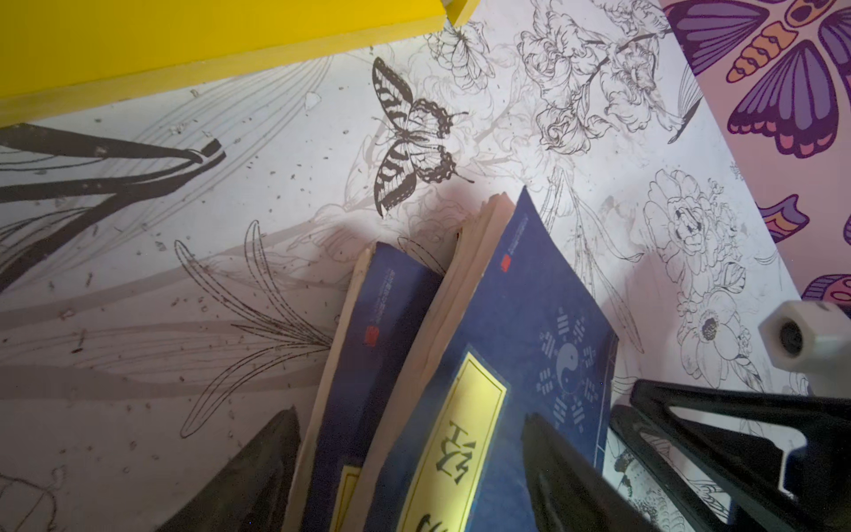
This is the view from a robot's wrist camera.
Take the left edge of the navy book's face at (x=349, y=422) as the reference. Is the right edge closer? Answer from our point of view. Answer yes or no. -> no
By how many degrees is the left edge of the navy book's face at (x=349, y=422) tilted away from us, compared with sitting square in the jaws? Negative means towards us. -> -28
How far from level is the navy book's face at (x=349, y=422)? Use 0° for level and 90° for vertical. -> 13°
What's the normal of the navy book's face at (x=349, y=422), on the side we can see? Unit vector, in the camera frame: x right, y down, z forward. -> [0.52, -0.34, -0.79]
